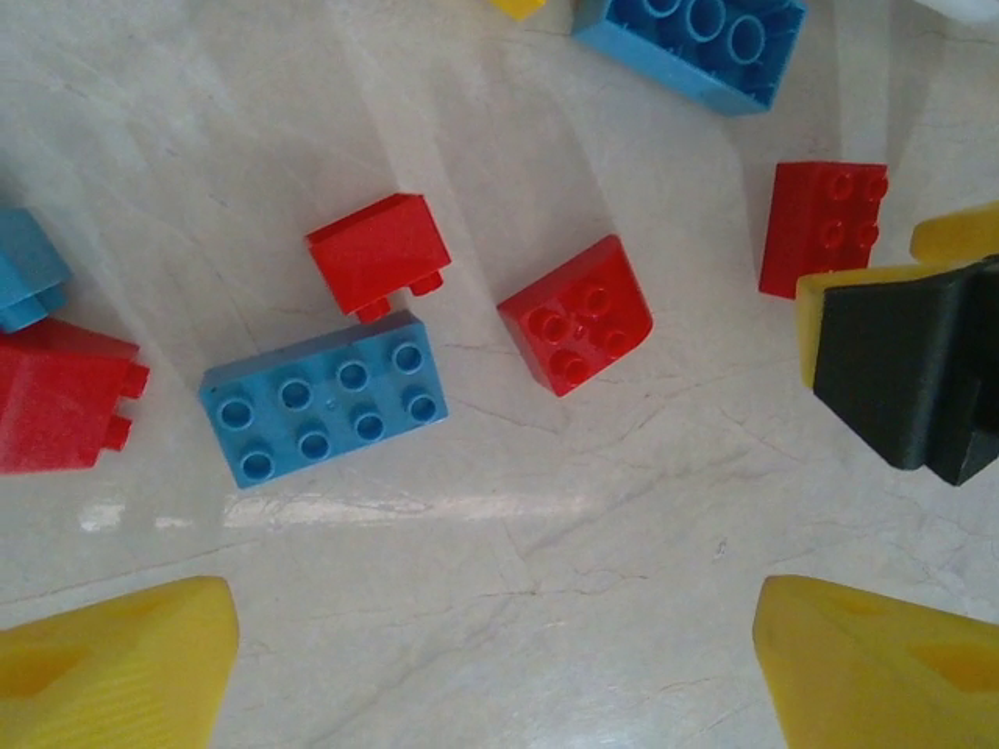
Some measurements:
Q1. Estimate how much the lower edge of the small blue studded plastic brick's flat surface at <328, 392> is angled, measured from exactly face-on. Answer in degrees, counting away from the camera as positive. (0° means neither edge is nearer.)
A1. 17

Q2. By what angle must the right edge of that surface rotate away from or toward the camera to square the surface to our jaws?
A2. Turn it toward the camera by 19°.

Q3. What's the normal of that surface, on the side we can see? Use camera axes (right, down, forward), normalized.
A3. (0.35, 0.26, -0.90)

